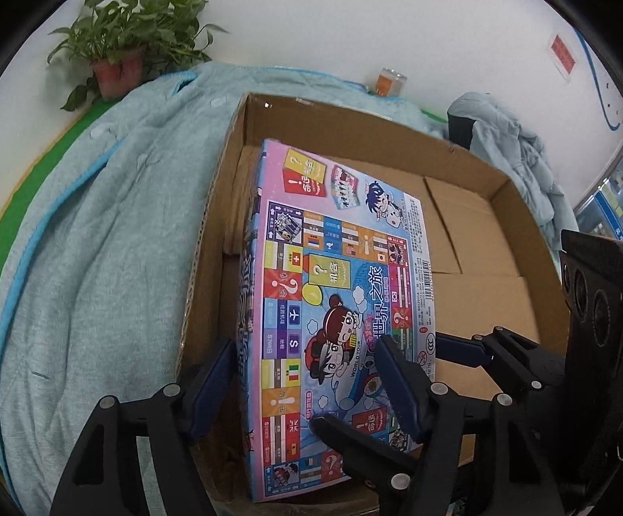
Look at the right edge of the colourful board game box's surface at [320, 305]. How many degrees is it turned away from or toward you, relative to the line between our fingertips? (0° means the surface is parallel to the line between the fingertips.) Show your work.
Normal (right, down, forward): x=0.47, y=-0.22, z=-0.86
Line between the fingertips: x=1.00, y=0.01, z=0.04
Result: away by 26 degrees

